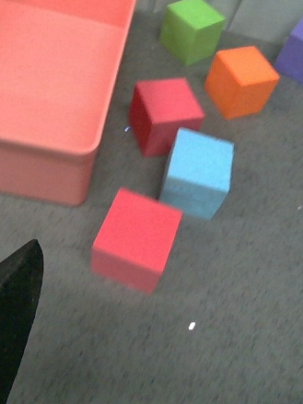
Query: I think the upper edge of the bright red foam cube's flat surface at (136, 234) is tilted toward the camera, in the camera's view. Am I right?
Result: no
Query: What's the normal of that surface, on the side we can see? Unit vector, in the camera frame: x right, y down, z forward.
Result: x=0.17, y=-0.50, z=-0.85
